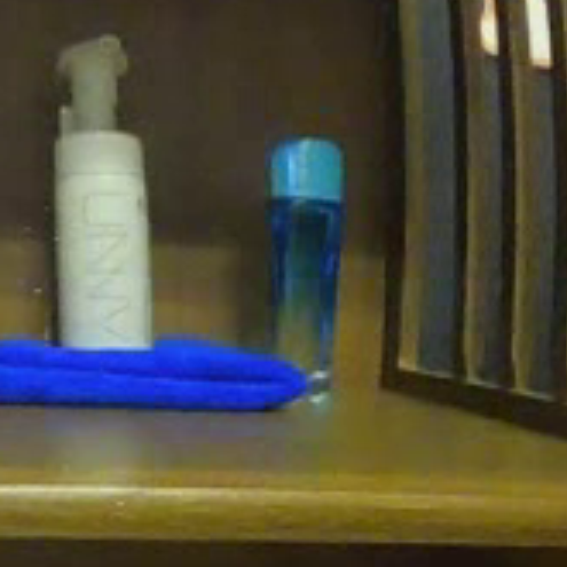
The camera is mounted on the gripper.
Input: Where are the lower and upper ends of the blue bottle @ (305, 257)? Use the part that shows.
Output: (299, 378) and (306, 137)
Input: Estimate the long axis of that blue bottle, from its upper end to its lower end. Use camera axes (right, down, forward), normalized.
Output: x=-0.05, y=0.99, z=0.16
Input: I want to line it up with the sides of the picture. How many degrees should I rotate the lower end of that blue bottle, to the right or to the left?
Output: Turn it 2° right
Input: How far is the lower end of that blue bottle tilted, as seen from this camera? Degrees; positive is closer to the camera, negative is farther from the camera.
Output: -8
